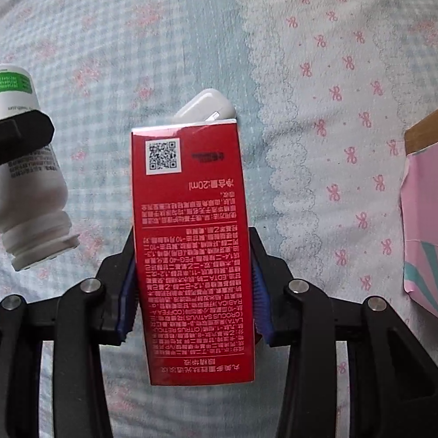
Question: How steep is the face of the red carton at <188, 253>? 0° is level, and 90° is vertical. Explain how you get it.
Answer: Normal (right, down, forward): [0.03, 0.05, -1.00]
Up: [-0.16, 0.05, -0.99]
Result: 11 deg

